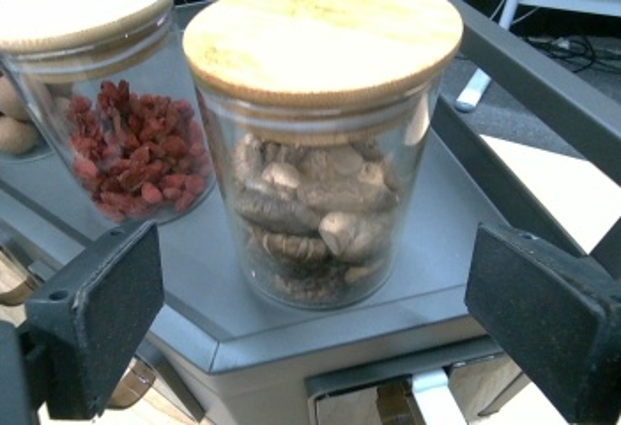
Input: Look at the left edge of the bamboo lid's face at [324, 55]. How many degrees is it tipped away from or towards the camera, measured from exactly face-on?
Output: 1° away from the camera
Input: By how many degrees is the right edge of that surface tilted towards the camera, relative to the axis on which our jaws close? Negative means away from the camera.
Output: 5
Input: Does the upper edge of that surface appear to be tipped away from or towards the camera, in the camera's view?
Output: away from the camera
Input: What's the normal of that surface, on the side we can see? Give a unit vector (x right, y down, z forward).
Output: [-0.02, -0.66, -0.75]
